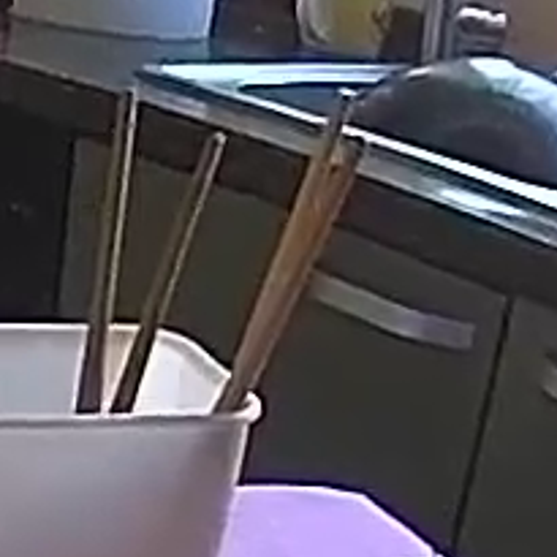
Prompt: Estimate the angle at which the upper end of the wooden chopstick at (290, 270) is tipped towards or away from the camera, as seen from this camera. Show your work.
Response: Ends: upper (350, 129); lower (228, 411)
Axis, lower to upper (right, down, forward): (0.40, -0.89, -0.22)
Result: towards by 12°

